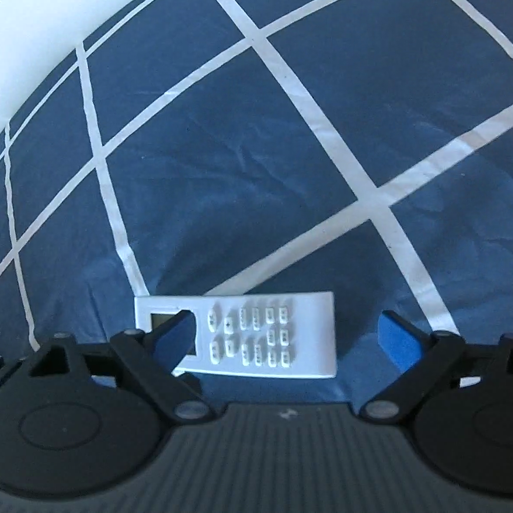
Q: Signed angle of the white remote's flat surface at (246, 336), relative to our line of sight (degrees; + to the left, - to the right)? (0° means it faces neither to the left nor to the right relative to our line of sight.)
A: 21
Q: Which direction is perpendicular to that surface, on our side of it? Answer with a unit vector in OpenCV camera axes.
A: (-0.33, -0.05, -0.94)
